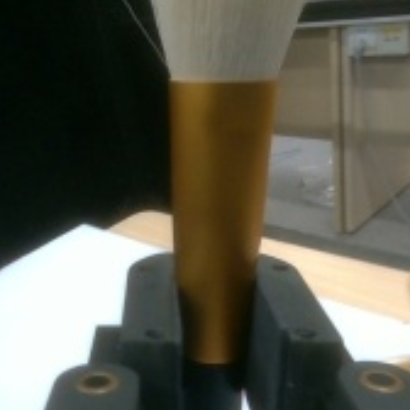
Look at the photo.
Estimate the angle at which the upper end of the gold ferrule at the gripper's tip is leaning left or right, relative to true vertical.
Right by 7 degrees
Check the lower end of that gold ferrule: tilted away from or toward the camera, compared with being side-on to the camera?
Away from the camera
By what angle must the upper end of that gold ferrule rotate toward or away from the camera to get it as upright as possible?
Turn it toward the camera by 7 degrees
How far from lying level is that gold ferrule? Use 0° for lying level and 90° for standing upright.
80 degrees
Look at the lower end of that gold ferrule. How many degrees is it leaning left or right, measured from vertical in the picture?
Left by 2 degrees
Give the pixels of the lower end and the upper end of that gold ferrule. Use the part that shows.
(214,363) and (226,81)
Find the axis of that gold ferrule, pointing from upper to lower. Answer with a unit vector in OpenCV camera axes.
[-0.02, 0.95, 0.32]
